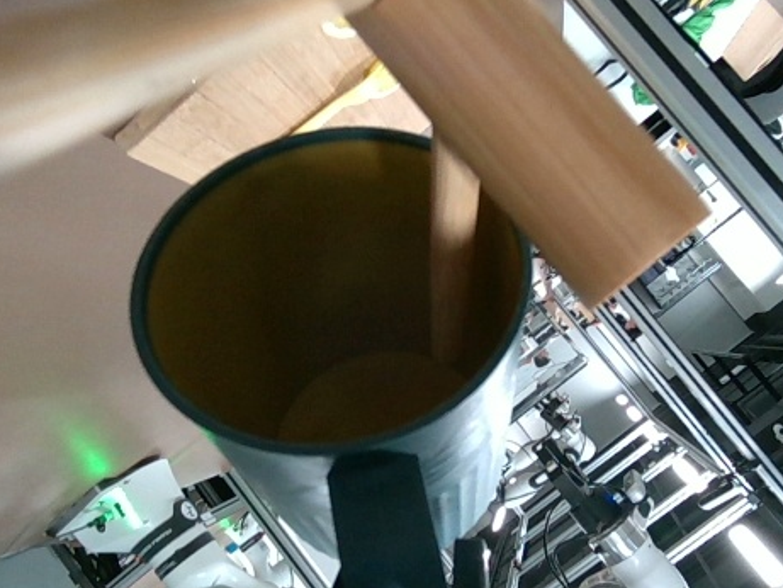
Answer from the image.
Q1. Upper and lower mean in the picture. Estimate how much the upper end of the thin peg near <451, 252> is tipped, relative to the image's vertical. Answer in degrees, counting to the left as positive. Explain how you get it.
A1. Ends: upper <458, 139>; lower <444, 361>
Result: -4

